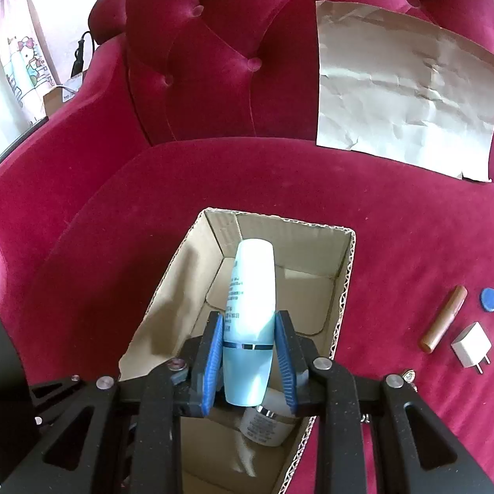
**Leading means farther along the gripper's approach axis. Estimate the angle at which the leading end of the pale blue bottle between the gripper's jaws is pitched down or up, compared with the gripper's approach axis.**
up by 59 degrees

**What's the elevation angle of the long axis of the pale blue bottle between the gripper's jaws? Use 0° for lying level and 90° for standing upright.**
18 degrees

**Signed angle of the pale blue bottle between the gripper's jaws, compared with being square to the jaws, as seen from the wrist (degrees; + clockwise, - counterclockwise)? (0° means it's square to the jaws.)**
6

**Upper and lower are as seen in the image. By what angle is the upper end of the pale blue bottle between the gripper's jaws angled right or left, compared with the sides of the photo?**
right by 5 degrees

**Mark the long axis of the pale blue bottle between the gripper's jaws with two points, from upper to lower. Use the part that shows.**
(258, 238) and (242, 406)

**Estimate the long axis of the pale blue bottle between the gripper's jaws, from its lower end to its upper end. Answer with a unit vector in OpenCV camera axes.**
[0.10, -0.95, 0.30]

